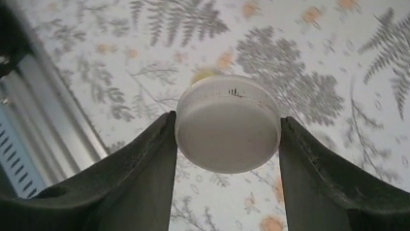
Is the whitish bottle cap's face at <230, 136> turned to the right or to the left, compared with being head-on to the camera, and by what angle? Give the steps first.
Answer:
Normal (right, down, forward): (-0.06, 0.61, -0.79)
Result: left by 1°
